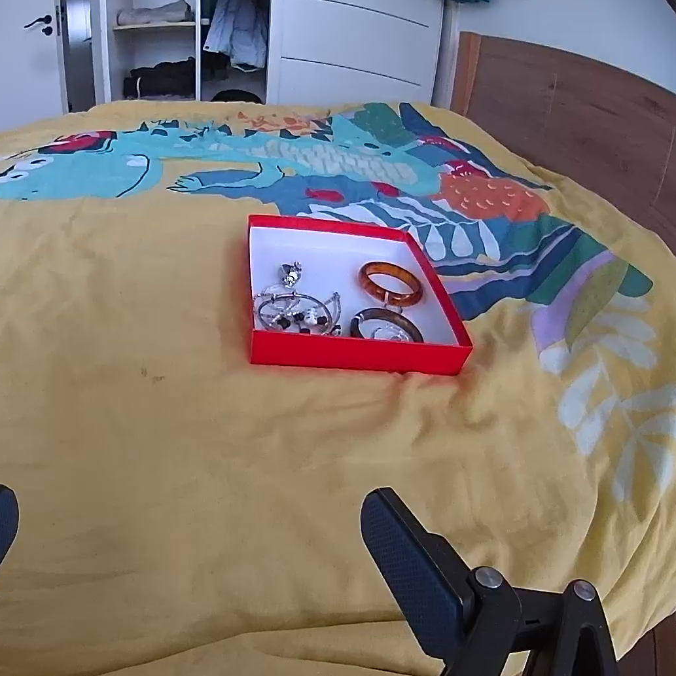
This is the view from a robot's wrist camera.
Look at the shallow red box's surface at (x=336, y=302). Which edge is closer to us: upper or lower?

Lower

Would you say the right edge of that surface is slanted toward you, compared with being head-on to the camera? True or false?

False

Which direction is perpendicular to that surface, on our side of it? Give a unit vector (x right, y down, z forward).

x=0.23, y=-0.73, z=-0.64

